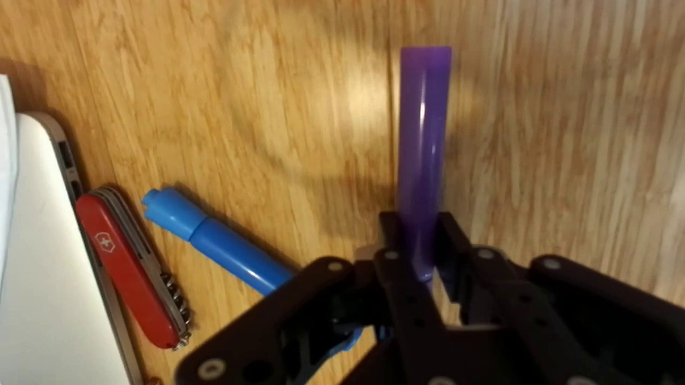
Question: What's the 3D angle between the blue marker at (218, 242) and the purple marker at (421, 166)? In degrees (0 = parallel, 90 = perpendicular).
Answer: 56 degrees

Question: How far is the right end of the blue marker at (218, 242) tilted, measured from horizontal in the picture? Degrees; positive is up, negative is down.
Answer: -34

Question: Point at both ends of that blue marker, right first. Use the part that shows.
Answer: (285, 287) and (146, 193)

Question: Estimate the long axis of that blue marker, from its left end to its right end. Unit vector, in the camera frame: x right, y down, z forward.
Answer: [0.82, 0.57, 0.01]

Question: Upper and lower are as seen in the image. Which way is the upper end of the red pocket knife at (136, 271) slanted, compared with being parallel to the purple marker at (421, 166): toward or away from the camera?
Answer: away

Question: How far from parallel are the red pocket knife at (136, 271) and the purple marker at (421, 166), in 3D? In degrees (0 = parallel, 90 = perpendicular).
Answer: 21 degrees

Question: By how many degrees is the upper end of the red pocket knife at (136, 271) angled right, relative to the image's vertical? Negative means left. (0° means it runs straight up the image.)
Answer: -30

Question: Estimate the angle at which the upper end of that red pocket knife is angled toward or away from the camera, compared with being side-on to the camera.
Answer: toward by 11 degrees

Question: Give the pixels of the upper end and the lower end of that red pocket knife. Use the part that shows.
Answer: (91, 191) and (180, 348)

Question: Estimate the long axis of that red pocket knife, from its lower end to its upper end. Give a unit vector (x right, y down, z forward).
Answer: [-0.37, -0.90, -0.22]

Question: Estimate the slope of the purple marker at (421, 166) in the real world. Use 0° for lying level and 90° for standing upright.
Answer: 5 degrees

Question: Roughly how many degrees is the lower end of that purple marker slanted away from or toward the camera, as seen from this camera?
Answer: away by 20 degrees

